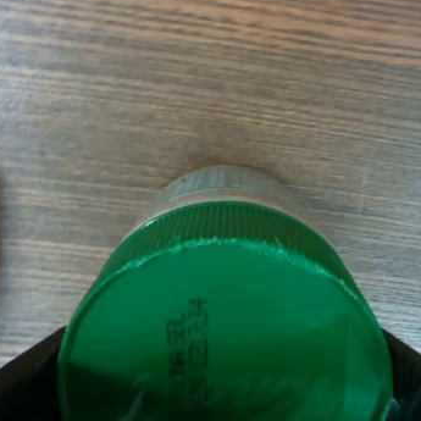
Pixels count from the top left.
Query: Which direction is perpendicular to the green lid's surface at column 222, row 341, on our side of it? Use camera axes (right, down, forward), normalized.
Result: [-0.03, 0.25, -0.97]
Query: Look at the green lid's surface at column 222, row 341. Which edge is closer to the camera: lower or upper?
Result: the upper edge
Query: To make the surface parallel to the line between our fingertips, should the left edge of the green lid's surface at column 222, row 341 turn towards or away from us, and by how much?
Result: 0 degrees
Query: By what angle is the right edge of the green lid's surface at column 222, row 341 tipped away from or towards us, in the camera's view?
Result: 0 degrees
